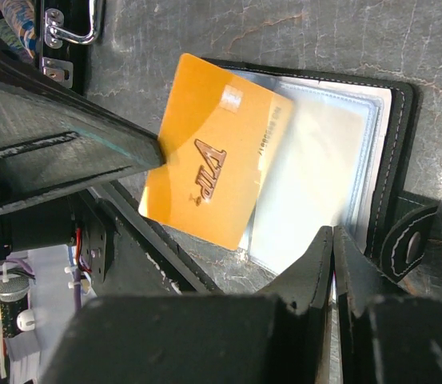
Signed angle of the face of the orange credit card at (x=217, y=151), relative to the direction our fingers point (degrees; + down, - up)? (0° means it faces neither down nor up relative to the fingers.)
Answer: -32
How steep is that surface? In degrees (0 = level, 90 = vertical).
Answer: 43°
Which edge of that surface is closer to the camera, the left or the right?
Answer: the right edge
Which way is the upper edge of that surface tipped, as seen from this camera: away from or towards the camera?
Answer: towards the camera
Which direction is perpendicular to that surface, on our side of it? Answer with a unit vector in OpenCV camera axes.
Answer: x=-0.26, y=0.32, z=-0.91
